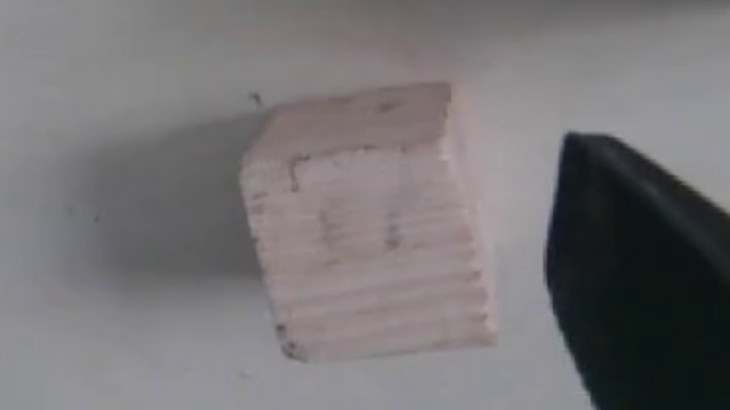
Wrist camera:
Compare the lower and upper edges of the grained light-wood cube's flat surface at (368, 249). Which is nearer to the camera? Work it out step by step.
Normal (right, down, forward): (-0.12, 0.36, -0.93)
Result: upper

